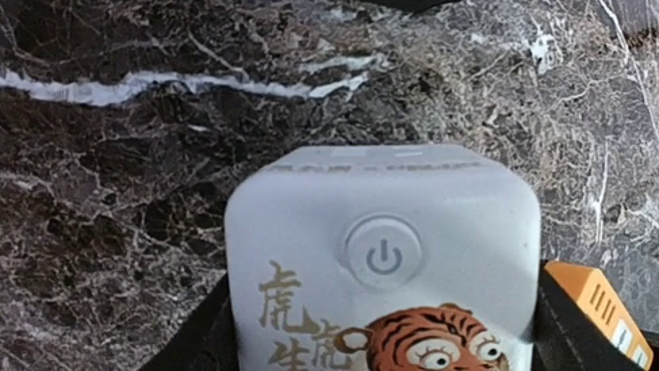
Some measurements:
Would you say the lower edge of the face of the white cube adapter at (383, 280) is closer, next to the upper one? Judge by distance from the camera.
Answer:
no
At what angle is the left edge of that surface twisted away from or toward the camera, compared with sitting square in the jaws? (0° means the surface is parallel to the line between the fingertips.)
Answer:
2° toward
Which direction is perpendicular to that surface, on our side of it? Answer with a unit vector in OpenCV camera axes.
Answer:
x=-0.08, y=0.18, z=-0.98
